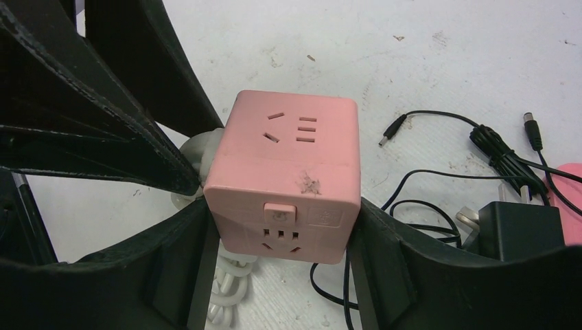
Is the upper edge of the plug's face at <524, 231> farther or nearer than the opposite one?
Farther.
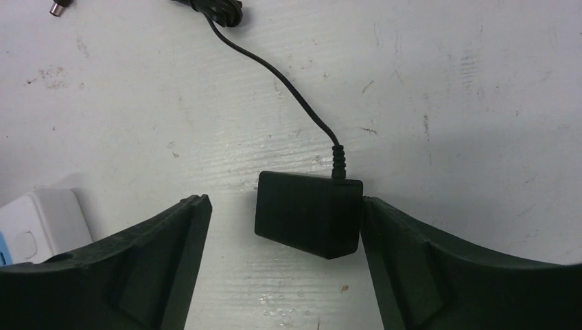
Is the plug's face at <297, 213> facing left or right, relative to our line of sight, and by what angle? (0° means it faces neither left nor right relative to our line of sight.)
29° left.
